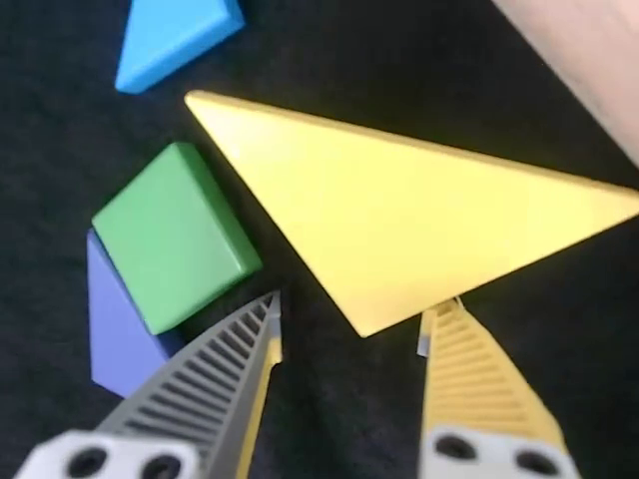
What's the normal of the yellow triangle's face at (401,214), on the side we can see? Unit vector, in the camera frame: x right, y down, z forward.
x=-0.16, y=0.37, z=-0.91
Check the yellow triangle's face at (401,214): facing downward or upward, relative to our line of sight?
Down.
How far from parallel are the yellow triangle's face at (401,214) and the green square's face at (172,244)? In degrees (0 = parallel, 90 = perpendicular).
4°.
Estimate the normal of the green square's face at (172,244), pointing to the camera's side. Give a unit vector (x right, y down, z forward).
x=-0.20, y=0.31, z=-0.93
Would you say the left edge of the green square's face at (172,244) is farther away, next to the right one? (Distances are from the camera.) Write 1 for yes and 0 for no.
1
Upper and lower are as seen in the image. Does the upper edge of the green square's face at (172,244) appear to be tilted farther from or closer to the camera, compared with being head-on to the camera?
Closer.
